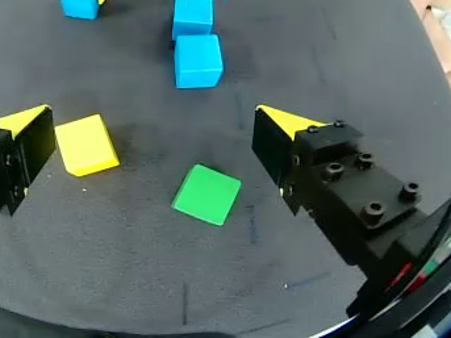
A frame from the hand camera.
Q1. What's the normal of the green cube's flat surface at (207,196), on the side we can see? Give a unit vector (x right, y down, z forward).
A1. [0.24, -0.13, -0.96]

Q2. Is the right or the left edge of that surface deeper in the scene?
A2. right

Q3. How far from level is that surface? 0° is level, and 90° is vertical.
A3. 1°

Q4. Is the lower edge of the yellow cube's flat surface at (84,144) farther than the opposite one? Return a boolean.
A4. false

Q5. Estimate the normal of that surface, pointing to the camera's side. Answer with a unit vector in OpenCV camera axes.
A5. [0.25, -0.13, -0.96]

